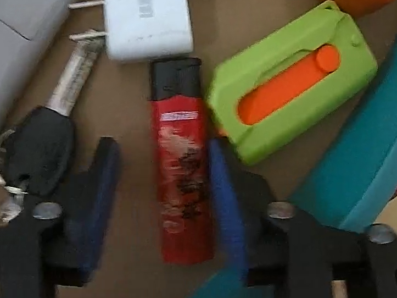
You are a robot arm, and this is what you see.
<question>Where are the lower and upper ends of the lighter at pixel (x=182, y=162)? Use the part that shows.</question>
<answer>(x=191, y=265) and (x=172, y=57)</answer>
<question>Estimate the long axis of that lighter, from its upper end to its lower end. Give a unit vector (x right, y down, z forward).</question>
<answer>[0.09, 0.99, 0.13]</answer>
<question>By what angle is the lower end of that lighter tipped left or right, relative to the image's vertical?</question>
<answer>5° right</answer>
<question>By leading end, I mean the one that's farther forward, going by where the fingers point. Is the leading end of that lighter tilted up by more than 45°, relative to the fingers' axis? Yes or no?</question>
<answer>yes</answer>
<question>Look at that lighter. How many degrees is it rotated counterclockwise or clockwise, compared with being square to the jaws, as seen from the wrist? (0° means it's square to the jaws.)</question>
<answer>6° counterclockwise</answer>
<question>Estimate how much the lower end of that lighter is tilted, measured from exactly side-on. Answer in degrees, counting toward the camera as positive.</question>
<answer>-10</answer>
